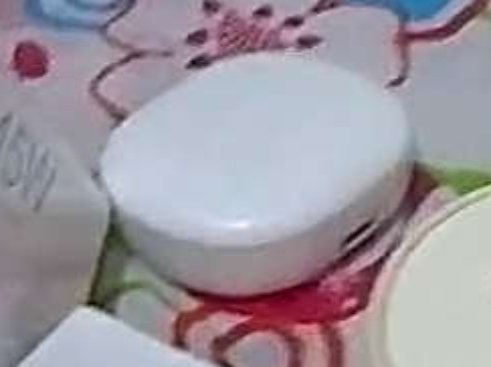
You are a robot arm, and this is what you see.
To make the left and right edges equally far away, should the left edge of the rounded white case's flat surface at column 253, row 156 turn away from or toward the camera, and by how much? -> turn it 6° toward the camera
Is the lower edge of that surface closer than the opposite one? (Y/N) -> Y
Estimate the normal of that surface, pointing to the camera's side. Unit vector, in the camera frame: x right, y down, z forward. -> [-0.08, -0.73, -0.68]
